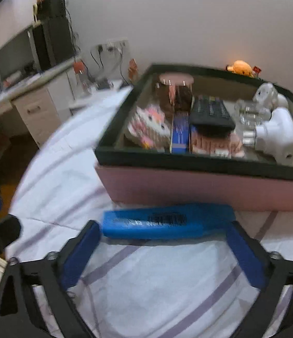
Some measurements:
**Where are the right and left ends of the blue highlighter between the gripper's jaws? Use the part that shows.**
[235, 216] and [101, 224]

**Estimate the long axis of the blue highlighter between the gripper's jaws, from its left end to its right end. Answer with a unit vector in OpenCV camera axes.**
[1.00, -0.05, -0.06]

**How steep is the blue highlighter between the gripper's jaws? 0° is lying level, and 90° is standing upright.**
1 degree

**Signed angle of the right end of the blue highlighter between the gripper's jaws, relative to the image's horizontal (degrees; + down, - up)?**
-4

